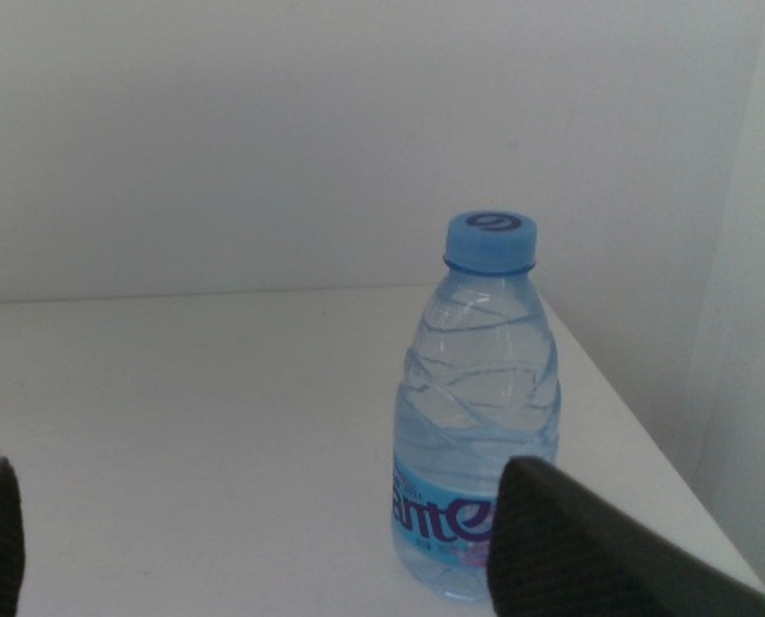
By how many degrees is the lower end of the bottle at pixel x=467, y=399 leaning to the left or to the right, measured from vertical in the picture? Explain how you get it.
Ends: lower x=425, y=590; upper x=509, y=213
Result: 13° left.
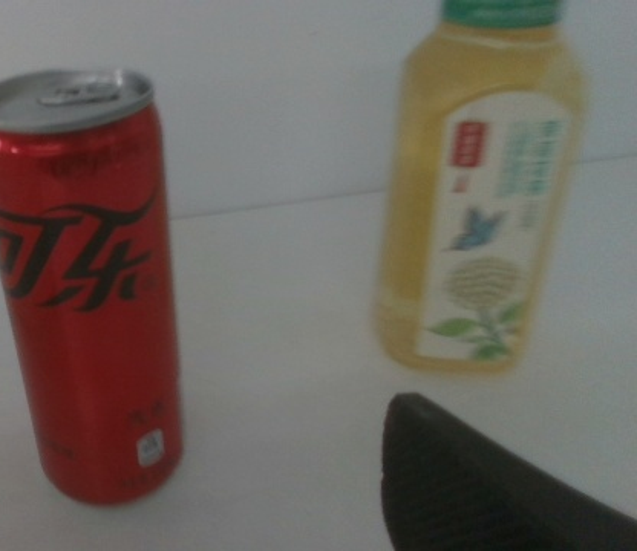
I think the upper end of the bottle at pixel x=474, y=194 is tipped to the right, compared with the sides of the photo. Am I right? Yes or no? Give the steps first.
Ends: upper x=502, y=0; lower x=448, y=373
Result: Yes.
